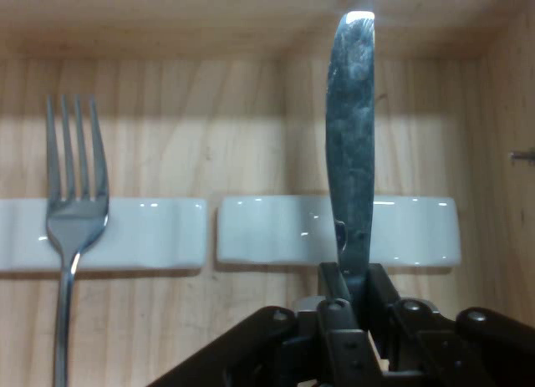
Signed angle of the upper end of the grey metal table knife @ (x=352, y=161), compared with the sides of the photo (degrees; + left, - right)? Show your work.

Ends: upper (x=352, y=12); lower (x=353, y=304)
Result: 0

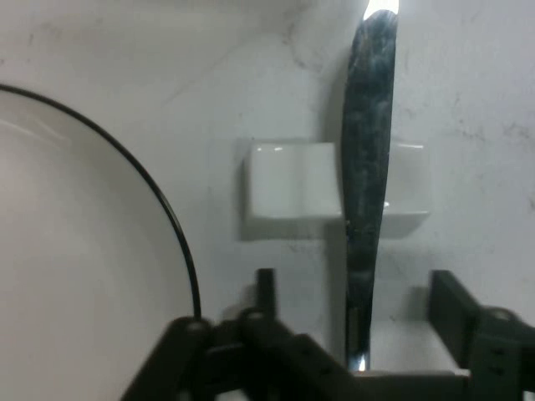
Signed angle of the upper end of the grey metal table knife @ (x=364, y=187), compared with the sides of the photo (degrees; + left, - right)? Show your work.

Ends: upper (x=371, y=0); lower (x=358, y=371)
Result: -2

